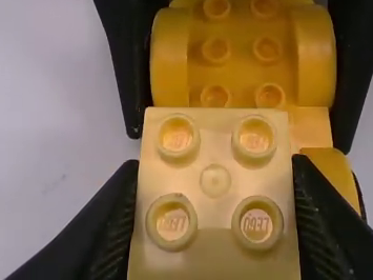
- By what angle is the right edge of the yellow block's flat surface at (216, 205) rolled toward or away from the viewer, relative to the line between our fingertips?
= toward by 3 degrees
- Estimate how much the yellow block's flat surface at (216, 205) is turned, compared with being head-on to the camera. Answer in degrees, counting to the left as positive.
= 3
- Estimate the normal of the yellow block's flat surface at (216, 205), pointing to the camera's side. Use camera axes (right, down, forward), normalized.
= x=-0.12, y=-0.22, z=-0.97
